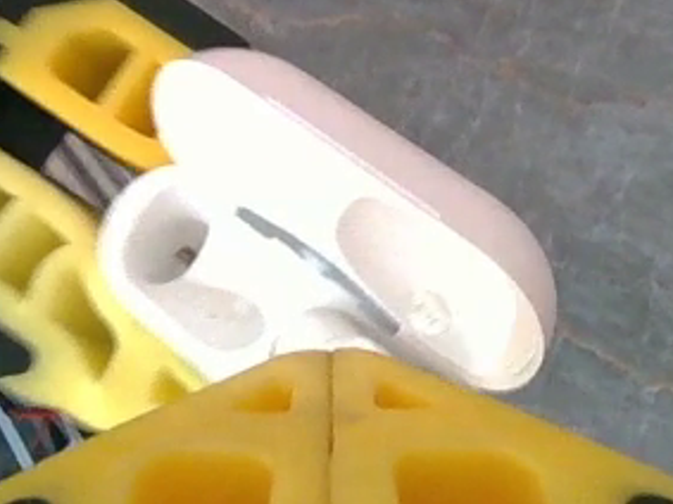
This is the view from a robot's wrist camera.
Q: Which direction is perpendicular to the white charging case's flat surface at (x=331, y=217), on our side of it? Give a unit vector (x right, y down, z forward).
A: x=-0.58, y=0.47, z=-0.66
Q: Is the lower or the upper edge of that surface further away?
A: Lower.
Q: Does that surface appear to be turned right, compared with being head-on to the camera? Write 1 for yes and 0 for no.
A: 0
